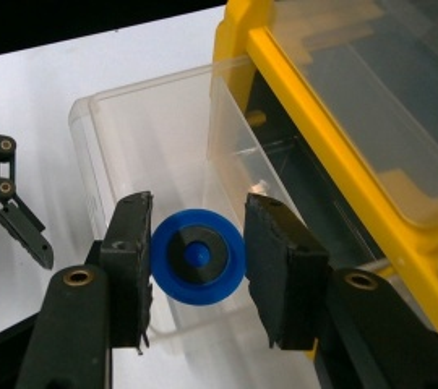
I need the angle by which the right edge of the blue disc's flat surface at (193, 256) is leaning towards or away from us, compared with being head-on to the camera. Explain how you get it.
Normal (right, down, forward): [0.15, -0.35, -0.93]
Result: Away from us by 5°
